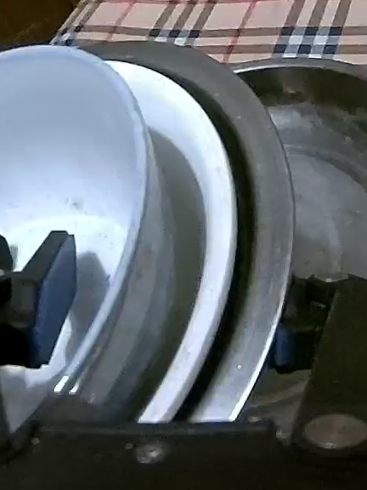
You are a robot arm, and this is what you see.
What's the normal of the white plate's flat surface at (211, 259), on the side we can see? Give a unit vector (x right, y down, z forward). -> (-0.58, -0.41, -0.70)
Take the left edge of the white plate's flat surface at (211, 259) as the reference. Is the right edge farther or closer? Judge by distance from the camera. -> closer
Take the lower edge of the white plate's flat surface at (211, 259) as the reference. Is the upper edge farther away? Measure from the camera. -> yes
